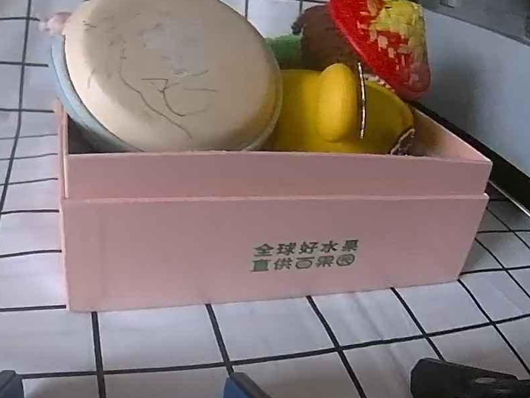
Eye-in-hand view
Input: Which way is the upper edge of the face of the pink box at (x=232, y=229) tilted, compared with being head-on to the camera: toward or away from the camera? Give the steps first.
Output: Normal (right, down, forward): x=0.35, y=0.41, z=-0.84
Result: Toward
